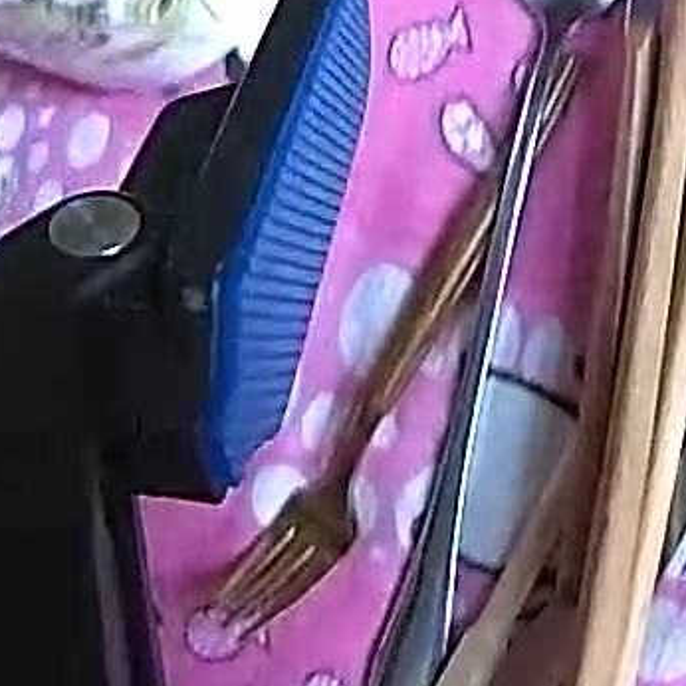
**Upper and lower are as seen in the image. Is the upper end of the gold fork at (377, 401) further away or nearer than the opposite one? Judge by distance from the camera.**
Nearer.

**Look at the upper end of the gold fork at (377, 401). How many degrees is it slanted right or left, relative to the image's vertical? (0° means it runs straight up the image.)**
28° right.

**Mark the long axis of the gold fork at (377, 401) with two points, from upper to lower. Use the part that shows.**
(506, 155) and (245, 639)

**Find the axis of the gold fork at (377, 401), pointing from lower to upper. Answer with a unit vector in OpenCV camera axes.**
x=0.46, y=-0.88, z=-0.11

